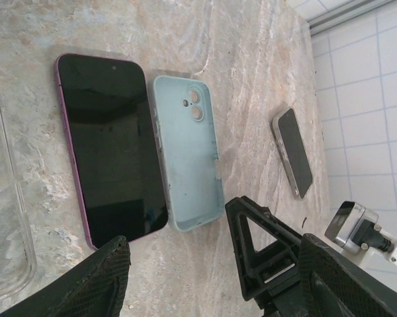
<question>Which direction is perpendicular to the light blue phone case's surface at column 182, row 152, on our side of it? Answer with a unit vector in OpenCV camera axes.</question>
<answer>x=0.70, y=-0.10, z=-0.71</answer>
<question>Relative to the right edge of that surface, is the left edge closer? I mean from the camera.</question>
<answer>yes</answer>
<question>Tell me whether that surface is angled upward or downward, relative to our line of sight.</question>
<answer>up</answer>
